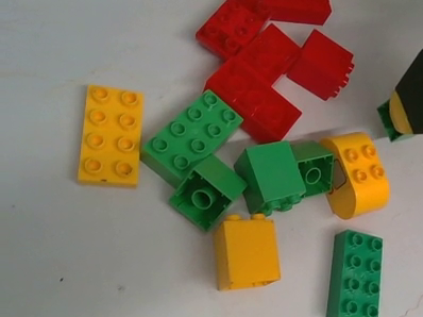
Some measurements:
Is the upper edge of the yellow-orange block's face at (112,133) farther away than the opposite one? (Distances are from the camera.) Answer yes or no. Yes
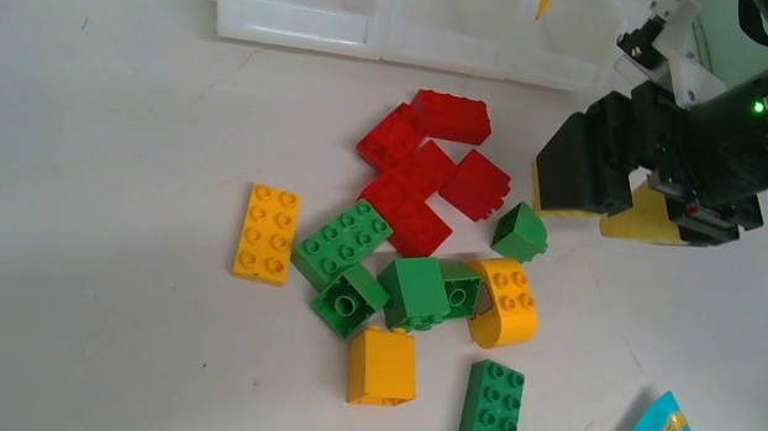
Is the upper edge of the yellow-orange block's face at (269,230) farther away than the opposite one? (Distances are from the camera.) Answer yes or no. Yes
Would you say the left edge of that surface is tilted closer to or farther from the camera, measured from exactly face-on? Closer
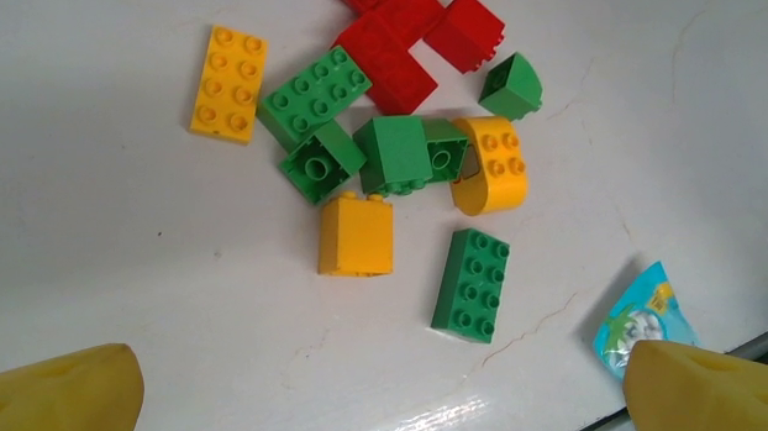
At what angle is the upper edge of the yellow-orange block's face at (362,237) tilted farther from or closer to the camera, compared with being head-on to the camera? 8° farther
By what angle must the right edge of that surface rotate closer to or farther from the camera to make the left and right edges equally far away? Turn it 21° closer to the camera
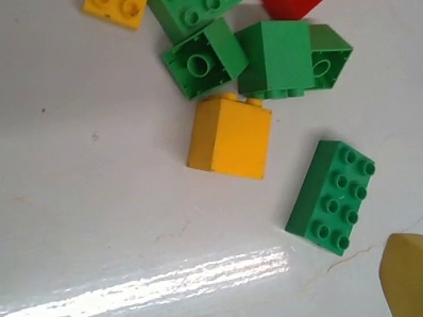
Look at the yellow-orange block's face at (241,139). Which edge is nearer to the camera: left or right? Left
